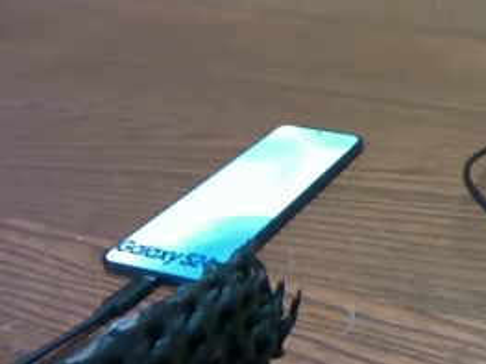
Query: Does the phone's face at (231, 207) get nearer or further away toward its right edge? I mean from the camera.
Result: nearer
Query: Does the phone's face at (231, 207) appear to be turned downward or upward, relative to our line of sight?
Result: upward
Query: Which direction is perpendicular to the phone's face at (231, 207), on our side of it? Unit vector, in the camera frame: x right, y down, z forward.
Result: x=-0.24, y=-0.82, z=-0.52
